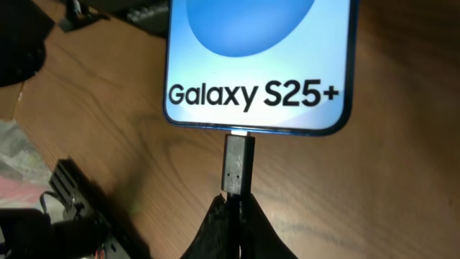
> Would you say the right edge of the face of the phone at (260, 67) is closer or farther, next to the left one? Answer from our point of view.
closer
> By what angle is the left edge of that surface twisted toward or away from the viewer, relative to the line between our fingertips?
away by 24 degrees
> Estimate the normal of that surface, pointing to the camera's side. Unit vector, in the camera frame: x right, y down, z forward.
x=-0.40, y=0.01, z=-0.92
